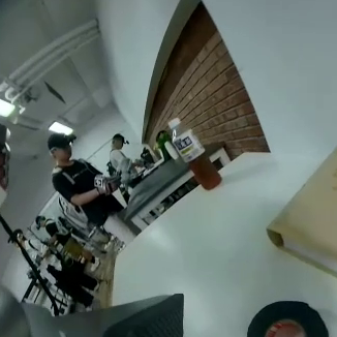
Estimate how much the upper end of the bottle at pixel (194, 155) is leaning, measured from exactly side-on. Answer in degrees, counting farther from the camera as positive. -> -7
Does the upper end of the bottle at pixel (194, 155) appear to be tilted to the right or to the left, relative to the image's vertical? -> left
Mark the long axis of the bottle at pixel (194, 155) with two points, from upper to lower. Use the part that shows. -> (172, 120) and (215, 187)
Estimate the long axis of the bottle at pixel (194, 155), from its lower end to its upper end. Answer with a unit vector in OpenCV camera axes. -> (-0.59, -0.80, -0.10)
